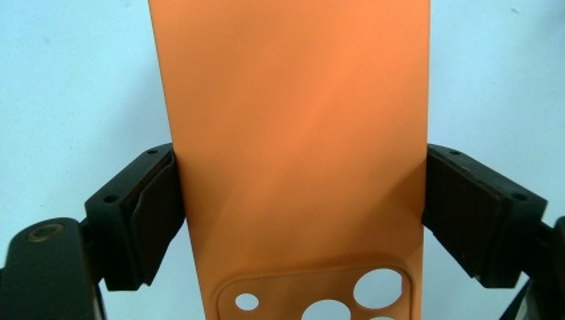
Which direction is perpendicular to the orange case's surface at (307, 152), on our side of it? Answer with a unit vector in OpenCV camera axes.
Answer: (0.02, 0.23, -0.97)
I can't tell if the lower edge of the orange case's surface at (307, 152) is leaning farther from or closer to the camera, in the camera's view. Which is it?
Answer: farther
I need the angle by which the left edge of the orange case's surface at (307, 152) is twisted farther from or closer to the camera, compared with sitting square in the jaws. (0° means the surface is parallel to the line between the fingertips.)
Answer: 1 deg closer
